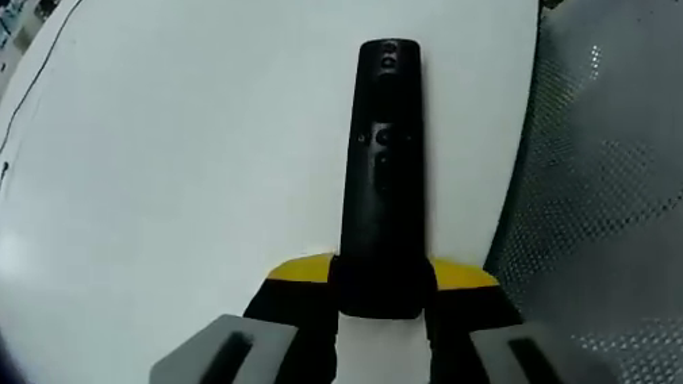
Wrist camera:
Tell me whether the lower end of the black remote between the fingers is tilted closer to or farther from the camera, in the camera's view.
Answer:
Closer to the camera.
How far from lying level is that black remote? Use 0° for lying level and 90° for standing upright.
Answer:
4°.
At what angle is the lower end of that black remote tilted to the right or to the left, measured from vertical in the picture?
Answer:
To the left by 1°.
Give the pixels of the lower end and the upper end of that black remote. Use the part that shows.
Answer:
(381,318) and (387,39)
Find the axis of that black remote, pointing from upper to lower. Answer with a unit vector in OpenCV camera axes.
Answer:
[-0.06, 0.99, -0.16]
